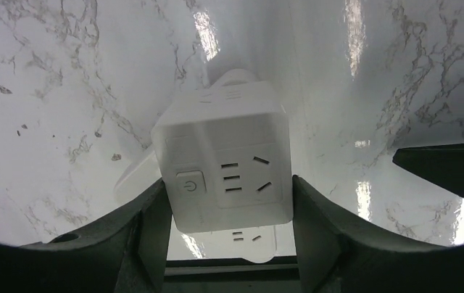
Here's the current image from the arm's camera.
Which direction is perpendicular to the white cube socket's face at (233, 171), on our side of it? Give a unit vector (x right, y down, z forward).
[0.01, 0.41, -0.91]
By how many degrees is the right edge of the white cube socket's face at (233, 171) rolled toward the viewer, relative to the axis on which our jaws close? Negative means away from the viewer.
-1
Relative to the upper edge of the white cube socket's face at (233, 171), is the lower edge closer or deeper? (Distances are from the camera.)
deeper
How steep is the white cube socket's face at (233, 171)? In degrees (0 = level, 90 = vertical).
11°
